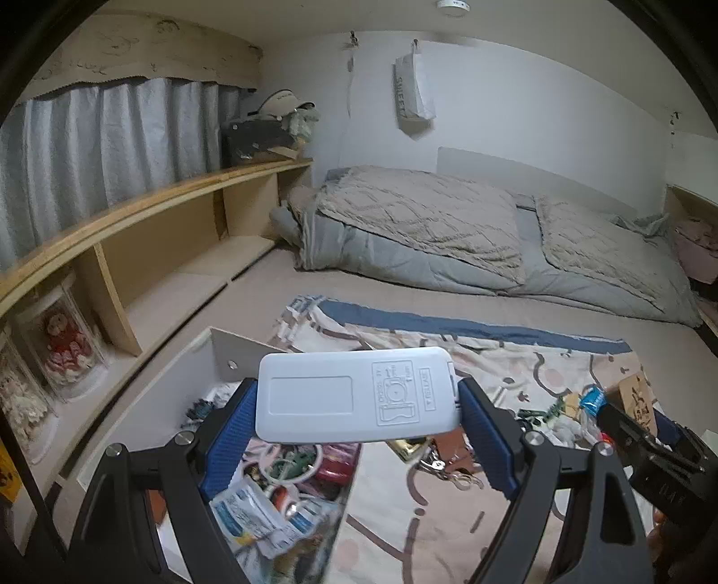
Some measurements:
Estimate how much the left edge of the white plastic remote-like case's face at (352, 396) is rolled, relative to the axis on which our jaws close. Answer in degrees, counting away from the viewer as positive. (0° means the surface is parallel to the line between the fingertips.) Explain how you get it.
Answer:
Normal (right, down, forward): (0.03, -0.58, -0.82)
Line between the fingertips: (1.00, 0.01, 0.02)
Result: 0
